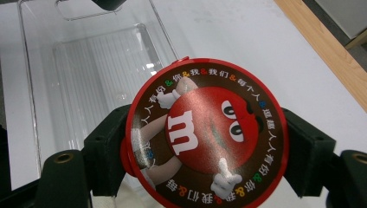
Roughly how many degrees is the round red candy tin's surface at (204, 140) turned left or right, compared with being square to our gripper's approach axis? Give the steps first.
Normal (right, down, forward): x=0.03, y=-0.26, z=-0.97
Fingers: x=-0.01, y=-0.30, z=0.96
Result: 2° right
